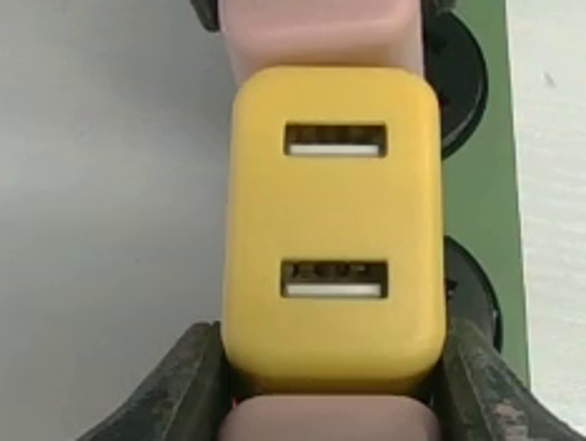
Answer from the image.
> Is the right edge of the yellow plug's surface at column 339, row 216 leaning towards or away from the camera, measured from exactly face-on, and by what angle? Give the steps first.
Normal (right, down, forward): x=-0.06, y=-0.39, z=-0.92
Result: 1° towards
